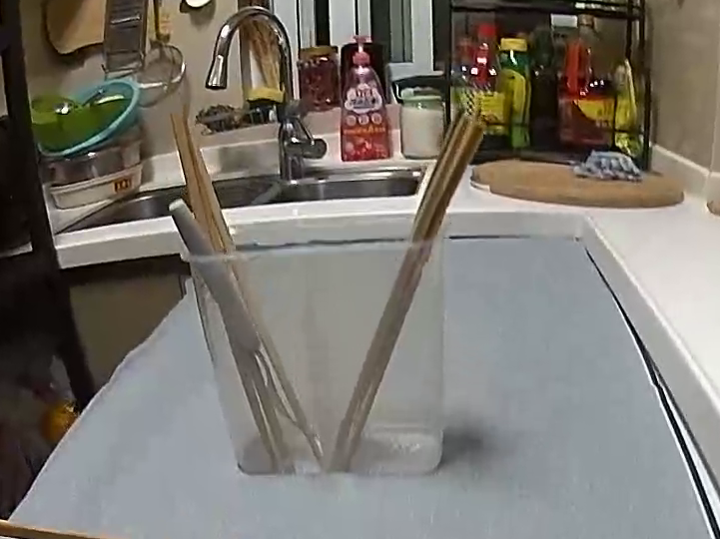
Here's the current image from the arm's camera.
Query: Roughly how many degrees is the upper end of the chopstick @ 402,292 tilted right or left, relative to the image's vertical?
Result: Right by 21°.
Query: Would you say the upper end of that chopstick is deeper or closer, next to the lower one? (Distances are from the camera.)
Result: Closer.
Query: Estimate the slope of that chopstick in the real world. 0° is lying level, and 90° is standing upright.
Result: 68°.
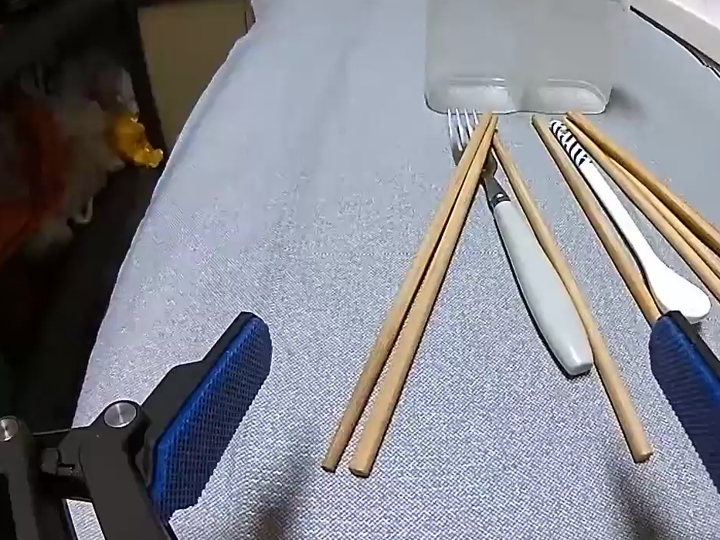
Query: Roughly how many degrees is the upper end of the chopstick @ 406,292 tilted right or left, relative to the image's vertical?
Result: Right by 24°.
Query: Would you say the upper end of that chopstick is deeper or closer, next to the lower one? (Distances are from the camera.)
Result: Deeper.
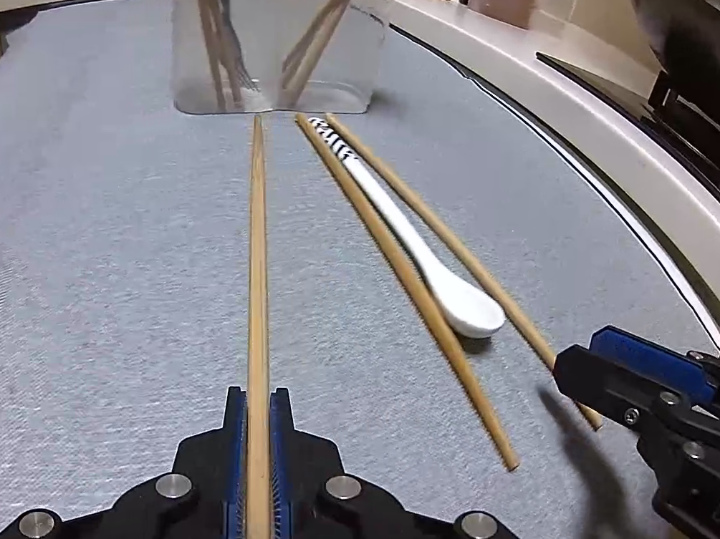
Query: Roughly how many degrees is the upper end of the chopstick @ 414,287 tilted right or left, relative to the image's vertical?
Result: Left by 32°.
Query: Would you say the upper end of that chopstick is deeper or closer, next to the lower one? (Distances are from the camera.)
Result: Deeper.
